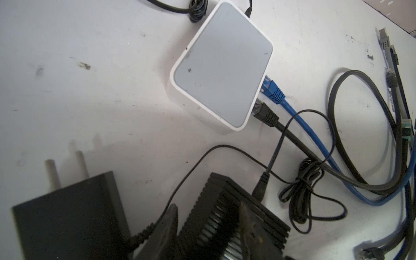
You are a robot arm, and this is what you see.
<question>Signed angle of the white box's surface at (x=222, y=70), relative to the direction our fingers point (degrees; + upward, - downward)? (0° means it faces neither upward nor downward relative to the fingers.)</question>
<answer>37</answer>
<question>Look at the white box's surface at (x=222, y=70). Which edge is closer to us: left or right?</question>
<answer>the left edge</answer>
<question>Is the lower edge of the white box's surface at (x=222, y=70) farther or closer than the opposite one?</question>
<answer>closer</answer>
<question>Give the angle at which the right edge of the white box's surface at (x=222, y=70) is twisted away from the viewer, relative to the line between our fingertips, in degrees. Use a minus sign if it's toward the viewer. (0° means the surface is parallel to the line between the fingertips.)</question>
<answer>21</answer>
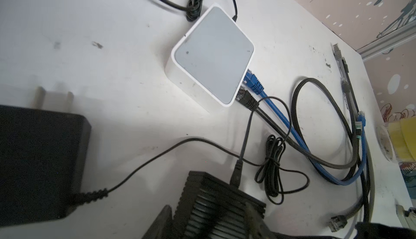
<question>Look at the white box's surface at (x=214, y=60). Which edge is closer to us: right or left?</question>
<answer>the left edge</answer>
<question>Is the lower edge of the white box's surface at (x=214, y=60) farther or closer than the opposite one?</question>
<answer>closer</answer>
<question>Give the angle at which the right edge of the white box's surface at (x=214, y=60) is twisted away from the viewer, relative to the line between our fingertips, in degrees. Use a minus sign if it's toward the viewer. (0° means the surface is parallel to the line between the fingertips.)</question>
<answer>28</answer>
